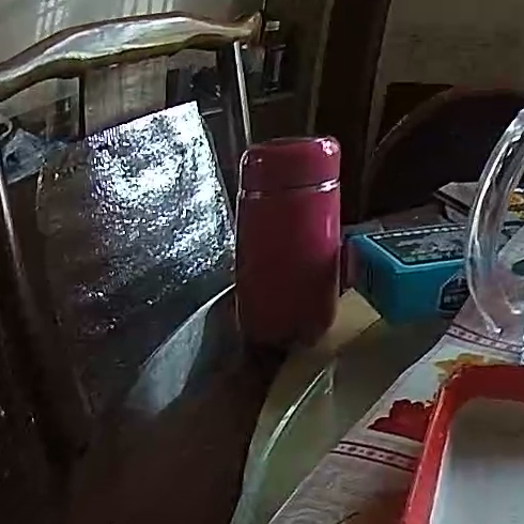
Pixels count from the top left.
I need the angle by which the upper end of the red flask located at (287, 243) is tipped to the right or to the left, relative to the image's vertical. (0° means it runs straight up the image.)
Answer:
2° to the right
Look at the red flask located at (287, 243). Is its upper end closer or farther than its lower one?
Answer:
closer
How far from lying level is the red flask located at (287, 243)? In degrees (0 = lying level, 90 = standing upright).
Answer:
83°
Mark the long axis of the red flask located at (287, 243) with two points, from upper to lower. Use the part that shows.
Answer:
(295, 137) and (287, 350)
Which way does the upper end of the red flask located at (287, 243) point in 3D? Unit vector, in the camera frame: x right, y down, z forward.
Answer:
(-0.07, -0.98, -0.20)
